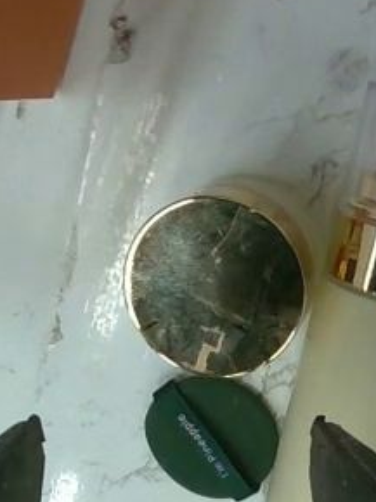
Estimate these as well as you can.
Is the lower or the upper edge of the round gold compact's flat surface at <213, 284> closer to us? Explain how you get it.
Normal (right, down, forward): x=-0.26, y=0.20, z=-0.94
Result: upper

